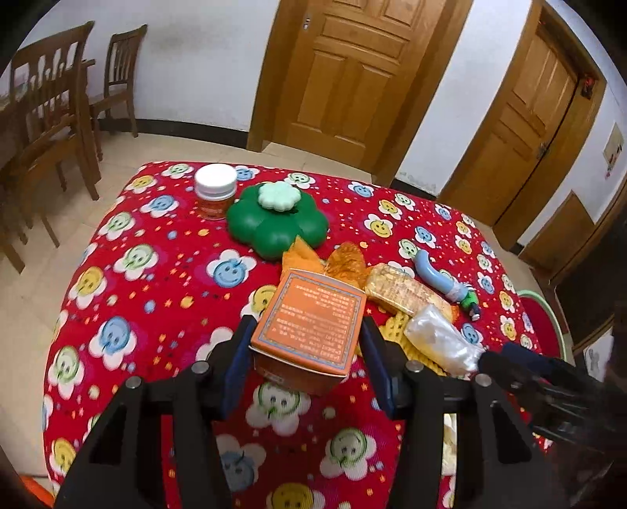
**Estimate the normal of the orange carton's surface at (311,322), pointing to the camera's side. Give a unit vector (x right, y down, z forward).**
x=0.15, y=-0.68, z=-0.72

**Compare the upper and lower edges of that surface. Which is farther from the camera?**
The upper edge.

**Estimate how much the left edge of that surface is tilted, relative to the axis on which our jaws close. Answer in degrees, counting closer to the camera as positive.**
8

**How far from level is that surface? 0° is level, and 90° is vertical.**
6 deg.

